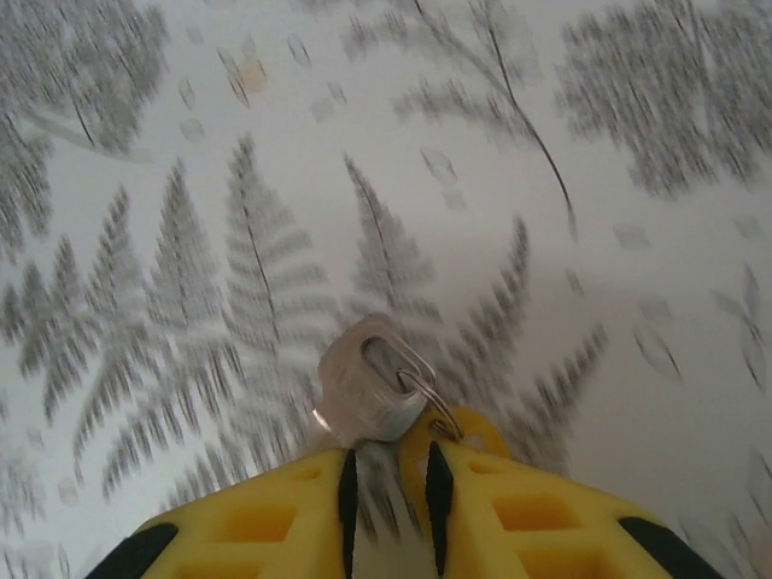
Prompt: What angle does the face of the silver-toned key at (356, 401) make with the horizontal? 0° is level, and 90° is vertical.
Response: 5°

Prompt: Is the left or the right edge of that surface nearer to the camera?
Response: the right edge

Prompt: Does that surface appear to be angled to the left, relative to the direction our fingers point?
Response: yes

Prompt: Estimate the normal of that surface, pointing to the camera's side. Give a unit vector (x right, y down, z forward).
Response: [-0.30, -0.16, -0.94]

